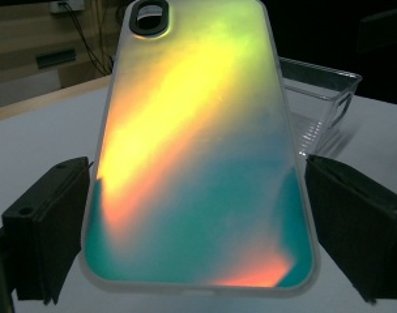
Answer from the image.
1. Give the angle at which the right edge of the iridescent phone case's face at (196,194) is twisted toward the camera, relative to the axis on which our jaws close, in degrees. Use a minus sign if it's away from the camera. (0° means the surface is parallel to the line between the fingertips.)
3
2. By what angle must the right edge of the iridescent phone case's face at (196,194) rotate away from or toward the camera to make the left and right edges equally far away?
turn it 3 degrees toward the camera
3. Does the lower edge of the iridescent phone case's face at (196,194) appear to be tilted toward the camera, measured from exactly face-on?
yep
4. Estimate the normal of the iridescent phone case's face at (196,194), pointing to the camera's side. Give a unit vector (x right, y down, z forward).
[0.05, -0.34, -0.94]
